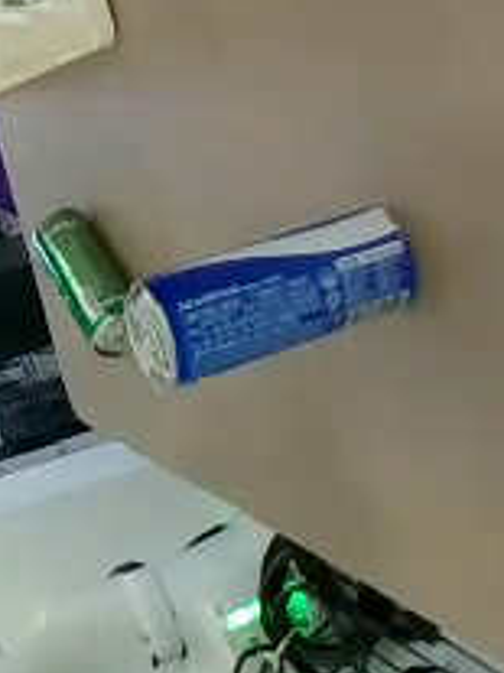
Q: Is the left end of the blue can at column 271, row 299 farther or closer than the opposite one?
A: Closer.
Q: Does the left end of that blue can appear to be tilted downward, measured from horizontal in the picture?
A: Yes.
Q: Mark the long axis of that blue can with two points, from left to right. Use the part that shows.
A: column 131, row 348 and column 412, row 252
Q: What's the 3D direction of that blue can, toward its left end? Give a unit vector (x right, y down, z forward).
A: [-0.90, 0.31, -0.30]
